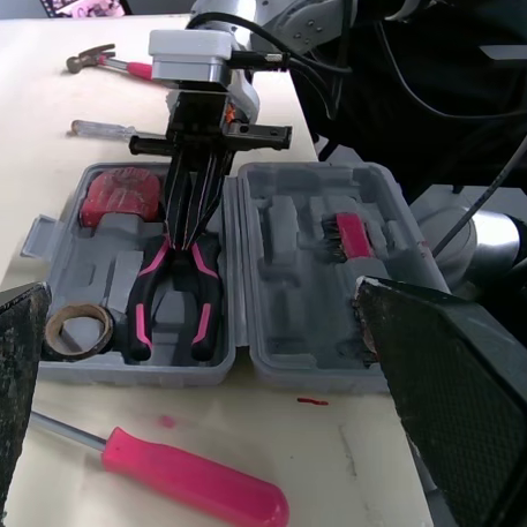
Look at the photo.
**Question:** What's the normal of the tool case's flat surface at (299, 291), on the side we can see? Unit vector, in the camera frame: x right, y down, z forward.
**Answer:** [0.11, -0.68, -0.72]

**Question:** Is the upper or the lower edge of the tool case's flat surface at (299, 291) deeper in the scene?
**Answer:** Upper

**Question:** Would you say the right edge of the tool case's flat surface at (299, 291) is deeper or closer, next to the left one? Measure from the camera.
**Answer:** Deeper

